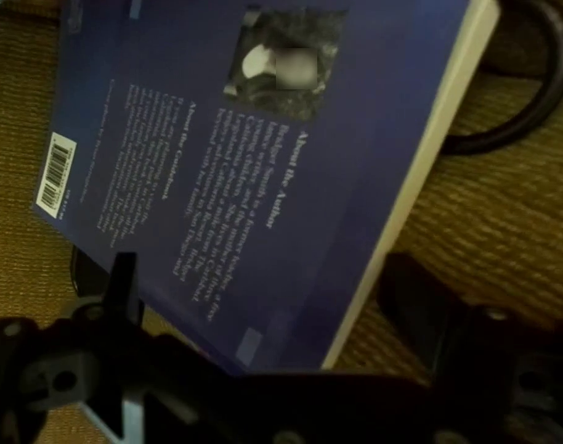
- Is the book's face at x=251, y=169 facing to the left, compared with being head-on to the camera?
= Yep.
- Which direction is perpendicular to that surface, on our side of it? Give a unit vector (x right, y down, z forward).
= x=-0.52, y=-0.07, z=-0.85
